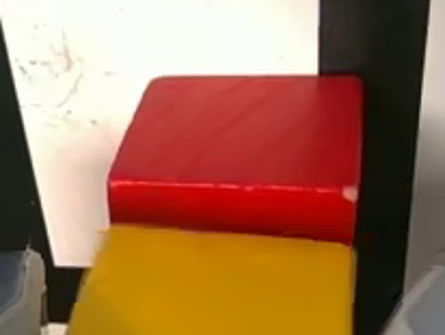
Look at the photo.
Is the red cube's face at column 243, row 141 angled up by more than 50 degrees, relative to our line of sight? Yes
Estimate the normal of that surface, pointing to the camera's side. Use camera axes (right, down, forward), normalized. x=-0.04, y=-0.85, z=-0.52
